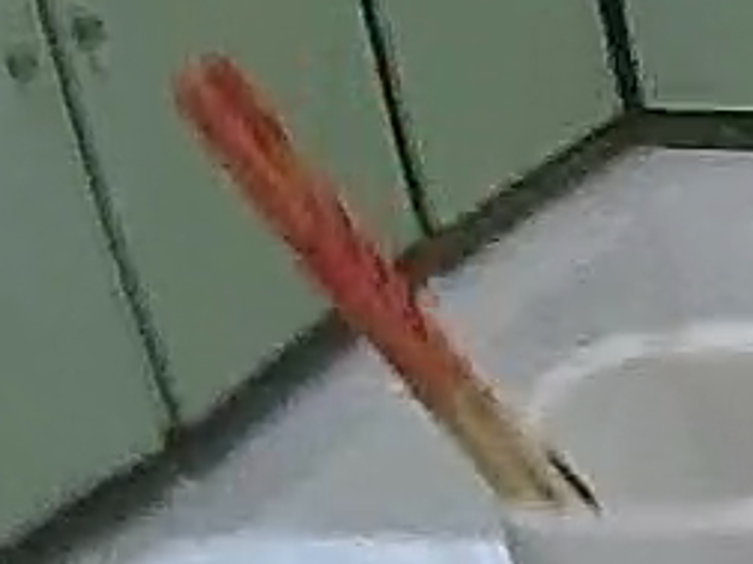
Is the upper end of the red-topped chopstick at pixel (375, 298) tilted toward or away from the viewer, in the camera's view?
toward
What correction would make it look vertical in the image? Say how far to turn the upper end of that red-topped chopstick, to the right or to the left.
turn it right by 40°
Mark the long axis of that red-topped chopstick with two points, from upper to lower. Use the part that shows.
(187, 67) and (569, 526)
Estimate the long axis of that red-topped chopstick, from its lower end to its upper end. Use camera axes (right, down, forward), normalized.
x=-0.63, y=-0.74, z=-0.23
